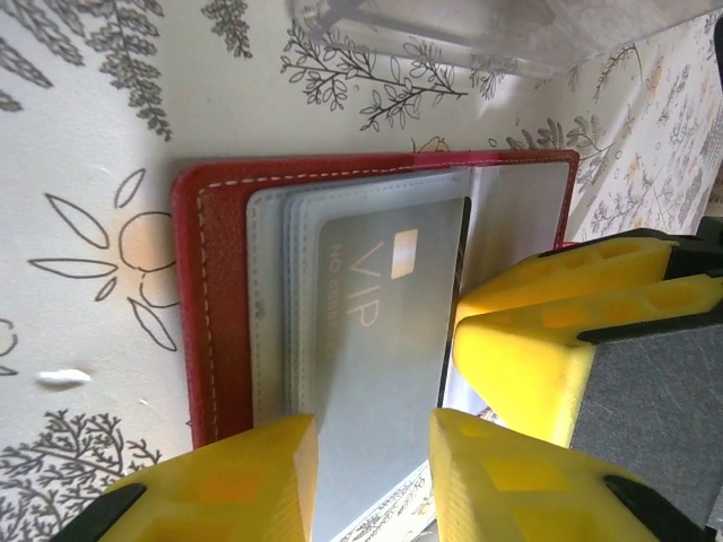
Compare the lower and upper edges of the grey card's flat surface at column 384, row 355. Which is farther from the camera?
Lower.

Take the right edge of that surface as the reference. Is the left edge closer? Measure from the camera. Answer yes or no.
Yes.

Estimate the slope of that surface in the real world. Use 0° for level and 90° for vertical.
3 degrees.

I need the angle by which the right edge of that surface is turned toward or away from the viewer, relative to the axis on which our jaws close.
Away by 48 degrees.

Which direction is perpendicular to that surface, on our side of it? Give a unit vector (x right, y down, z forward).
(0.73, 0.27, -0.62)

